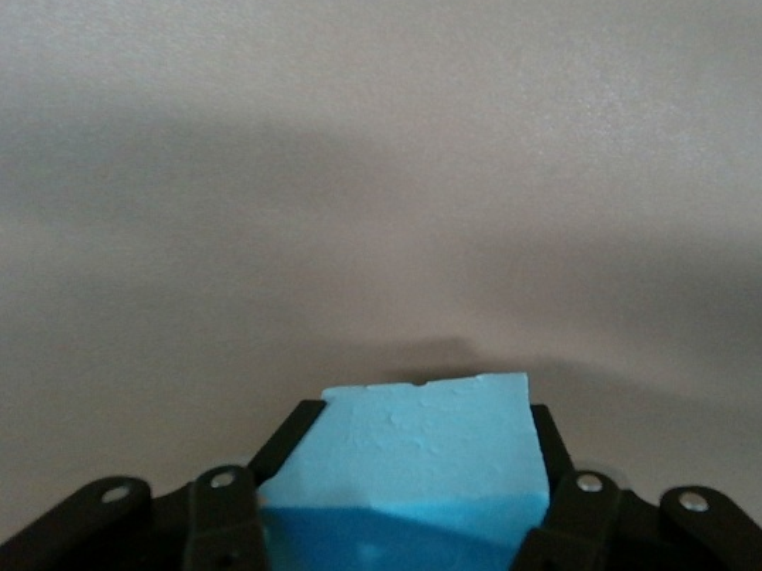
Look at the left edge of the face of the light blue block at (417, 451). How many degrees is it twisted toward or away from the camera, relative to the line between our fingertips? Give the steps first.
Normal (right, down, forward): x=-0.10, y=-0.95, z=-0.28
Line between the fingertips: x=0.99, y=-0.01, z=-0.14
Result: away by 2°

